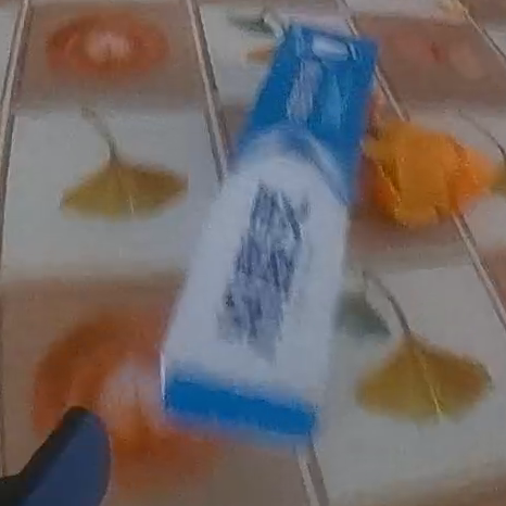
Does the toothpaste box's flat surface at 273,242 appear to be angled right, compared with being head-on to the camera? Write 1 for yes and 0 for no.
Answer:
1
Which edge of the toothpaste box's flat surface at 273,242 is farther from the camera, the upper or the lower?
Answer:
upper
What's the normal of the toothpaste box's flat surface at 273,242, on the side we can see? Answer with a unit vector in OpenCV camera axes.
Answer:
x=0.14, y=-0.64, z=-0.75
